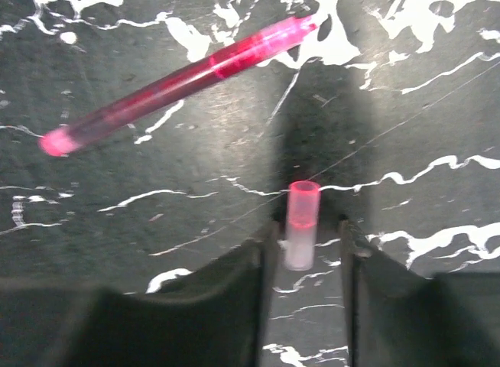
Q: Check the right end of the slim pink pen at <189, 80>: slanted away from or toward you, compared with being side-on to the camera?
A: toward me
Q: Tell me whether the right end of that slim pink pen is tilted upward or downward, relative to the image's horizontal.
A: upward
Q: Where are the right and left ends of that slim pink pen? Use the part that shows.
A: <315, 21> and <43, 150>
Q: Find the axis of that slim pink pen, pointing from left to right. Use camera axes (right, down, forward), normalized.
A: (0.87, -0.36, -0.34)
